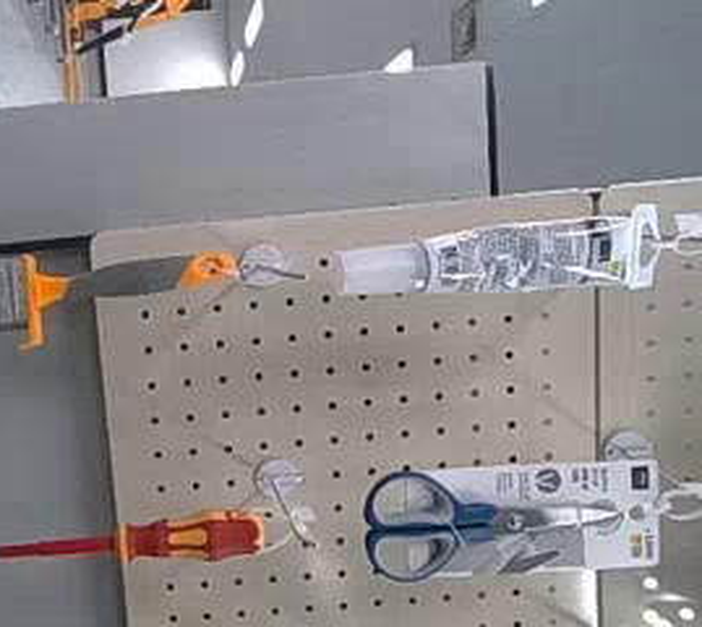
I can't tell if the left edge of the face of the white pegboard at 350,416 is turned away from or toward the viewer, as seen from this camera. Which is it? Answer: toward
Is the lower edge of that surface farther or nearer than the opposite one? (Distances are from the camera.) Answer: farther
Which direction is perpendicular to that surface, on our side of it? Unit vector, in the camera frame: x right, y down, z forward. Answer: [0.31, 0.09, -0.95]
